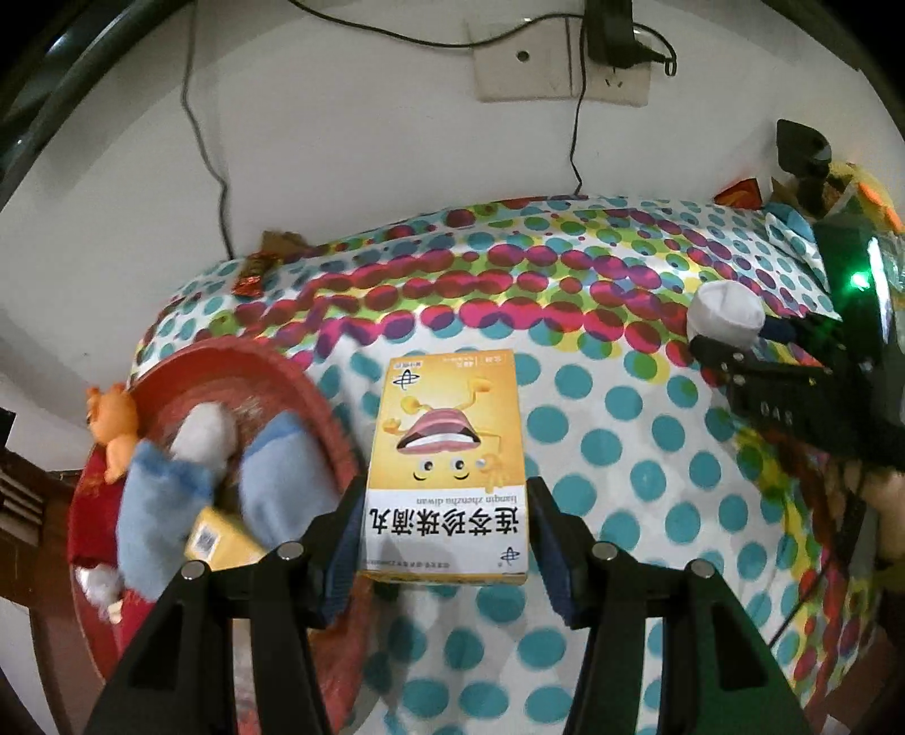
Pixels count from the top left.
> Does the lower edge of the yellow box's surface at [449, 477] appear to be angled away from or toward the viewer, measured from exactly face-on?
toward
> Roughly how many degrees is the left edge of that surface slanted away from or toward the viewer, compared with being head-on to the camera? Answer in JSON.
{"direction": "away", "degrees": 7}
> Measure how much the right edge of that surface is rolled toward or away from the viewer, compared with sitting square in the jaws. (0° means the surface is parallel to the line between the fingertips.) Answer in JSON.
{"direction": "toward", "degrees": 8}
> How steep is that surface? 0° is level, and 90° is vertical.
4°
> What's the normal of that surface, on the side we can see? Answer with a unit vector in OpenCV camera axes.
[-0.10, -0.61, -0.79]
